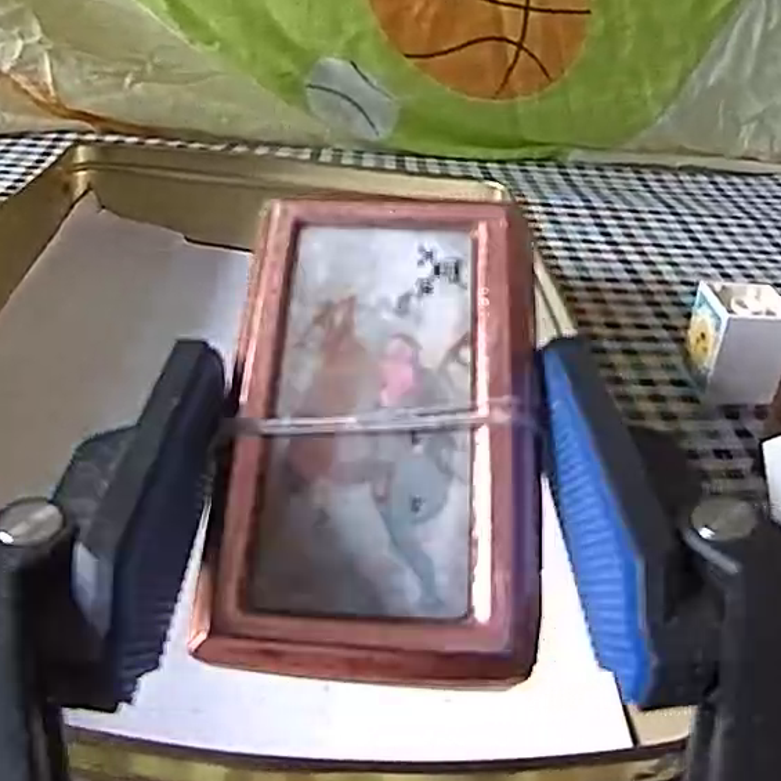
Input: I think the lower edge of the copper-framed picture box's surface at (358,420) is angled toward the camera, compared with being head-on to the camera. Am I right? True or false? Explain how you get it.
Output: Normal (right, down, forward): (0.00, -0.43, -0.90)
Result: true
